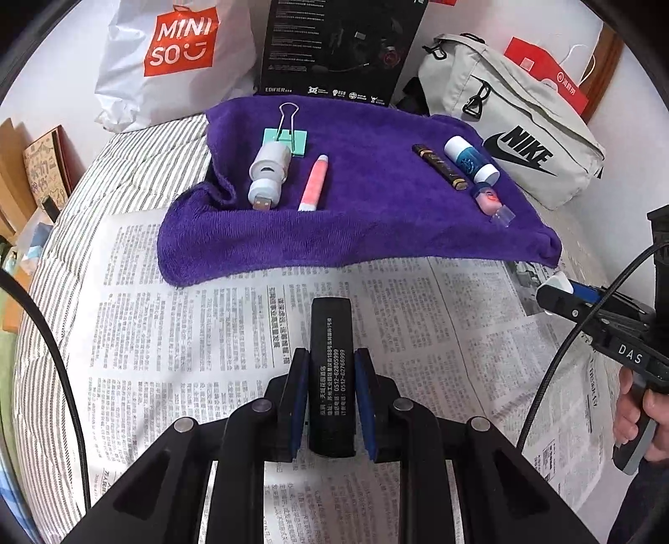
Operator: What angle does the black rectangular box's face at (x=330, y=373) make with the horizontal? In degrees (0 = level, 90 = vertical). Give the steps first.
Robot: Normal (right, down, forward): (0.04, -0.53, -0.84)
Up: (0.19, -0.54, -0.82)
Result: 9°
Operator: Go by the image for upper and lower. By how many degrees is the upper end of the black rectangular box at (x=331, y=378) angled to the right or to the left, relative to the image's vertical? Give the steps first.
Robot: Ends: upper (x=330, y=296); lower (x=332, y=458)
Result: left by 1°
